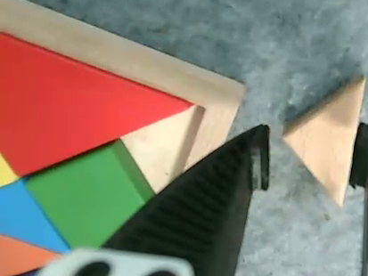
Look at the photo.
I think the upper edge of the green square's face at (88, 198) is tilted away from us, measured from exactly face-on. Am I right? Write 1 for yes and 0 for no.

0

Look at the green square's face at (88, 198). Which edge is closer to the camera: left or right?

The right edge

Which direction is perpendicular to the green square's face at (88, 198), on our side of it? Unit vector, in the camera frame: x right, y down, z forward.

x=-0.22, y=0.46, z=-0.86

